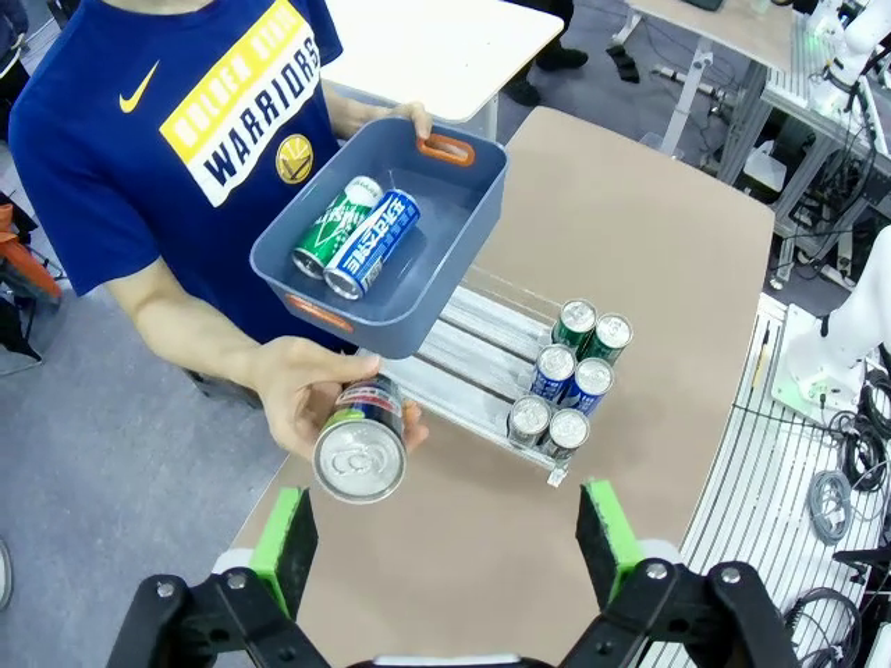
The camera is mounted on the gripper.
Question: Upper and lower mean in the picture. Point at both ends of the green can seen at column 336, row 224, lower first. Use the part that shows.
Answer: column 299, row 269 and column 373, row 181

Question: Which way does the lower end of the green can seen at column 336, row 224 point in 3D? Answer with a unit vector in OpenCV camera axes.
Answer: (-0.50, 0.79, -0.36)

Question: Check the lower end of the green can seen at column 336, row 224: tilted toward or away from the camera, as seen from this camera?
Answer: Toward.

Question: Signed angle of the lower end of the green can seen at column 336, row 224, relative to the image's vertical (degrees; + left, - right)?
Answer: 40

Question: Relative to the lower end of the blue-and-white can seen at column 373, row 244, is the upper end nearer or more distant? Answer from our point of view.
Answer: More distant.

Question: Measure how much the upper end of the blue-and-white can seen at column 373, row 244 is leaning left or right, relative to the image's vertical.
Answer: 37 degrees right.

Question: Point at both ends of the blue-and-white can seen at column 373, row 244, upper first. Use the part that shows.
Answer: column 410, row 196 and column 337, row 292

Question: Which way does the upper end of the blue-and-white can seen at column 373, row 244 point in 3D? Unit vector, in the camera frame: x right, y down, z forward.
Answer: (0.48, -0.79, 0.39)

